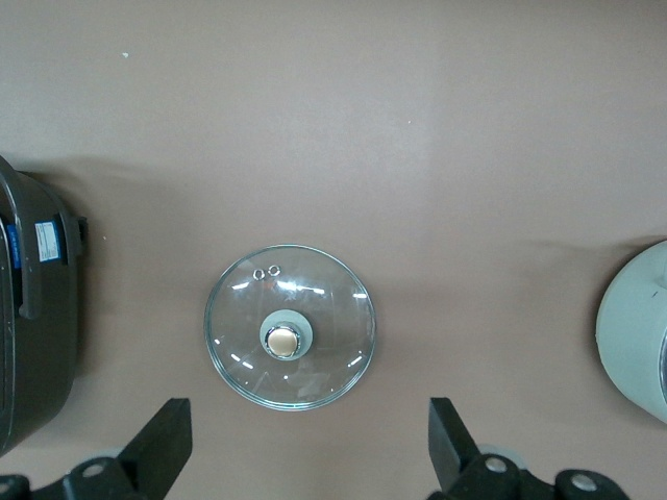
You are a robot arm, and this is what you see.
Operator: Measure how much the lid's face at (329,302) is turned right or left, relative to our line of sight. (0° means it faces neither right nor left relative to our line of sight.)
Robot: 2 deg left.
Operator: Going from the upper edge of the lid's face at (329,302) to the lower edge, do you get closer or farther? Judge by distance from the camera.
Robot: Farther.
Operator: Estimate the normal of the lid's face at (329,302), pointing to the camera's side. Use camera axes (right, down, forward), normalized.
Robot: x=-0.03, y=0.11, z=-0.99
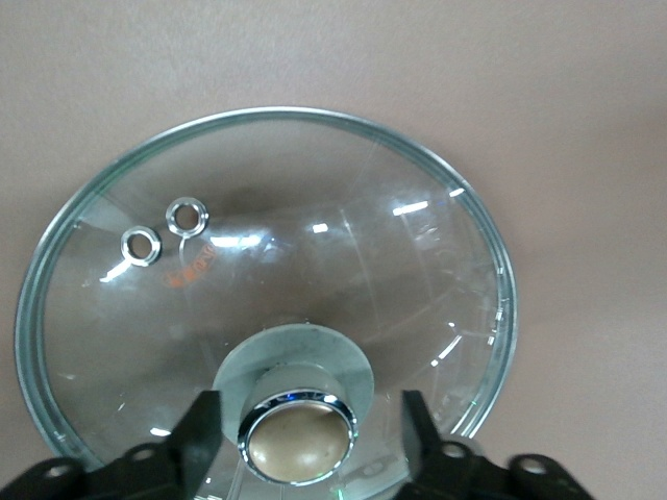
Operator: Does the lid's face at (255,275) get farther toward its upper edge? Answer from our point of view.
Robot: No.
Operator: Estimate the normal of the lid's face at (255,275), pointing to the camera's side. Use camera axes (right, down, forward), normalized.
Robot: x=0.15, y=0.26, z=-0.95
